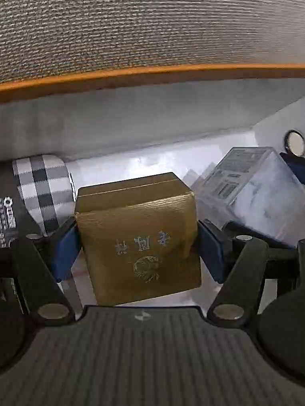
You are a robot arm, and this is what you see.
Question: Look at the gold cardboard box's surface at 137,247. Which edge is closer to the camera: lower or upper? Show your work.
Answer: Normal (right, down, forward): x=0.16, y=0.30, z=-0.94
Result: upper

